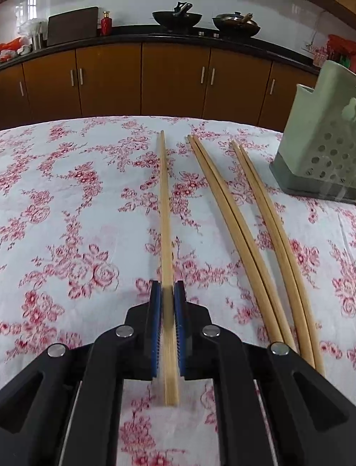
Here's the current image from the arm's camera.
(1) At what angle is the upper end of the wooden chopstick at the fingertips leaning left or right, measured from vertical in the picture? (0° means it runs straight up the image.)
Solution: left by 2 degrees
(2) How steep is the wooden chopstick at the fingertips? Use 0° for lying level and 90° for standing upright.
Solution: 1 degree
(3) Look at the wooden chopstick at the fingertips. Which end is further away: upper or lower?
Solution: the upper end
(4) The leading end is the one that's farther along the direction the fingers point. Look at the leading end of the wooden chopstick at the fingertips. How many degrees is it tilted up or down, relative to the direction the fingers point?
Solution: up by 37 degrees
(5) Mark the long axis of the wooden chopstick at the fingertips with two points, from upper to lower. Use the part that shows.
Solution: (162,131) and (171,406)
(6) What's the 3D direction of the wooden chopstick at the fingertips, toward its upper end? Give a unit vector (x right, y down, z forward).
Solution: [-0.06, -0.79, 0.61]
